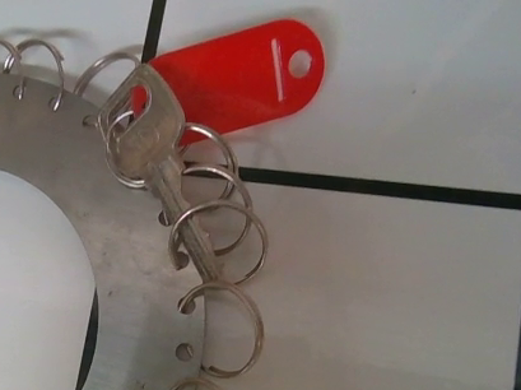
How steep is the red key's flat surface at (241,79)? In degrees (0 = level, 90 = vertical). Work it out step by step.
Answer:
Normal (right, down, forward): [0.23, 0.25, -0.94]
Up: [0.02, -0.36, -0.93]
Result: 37°.
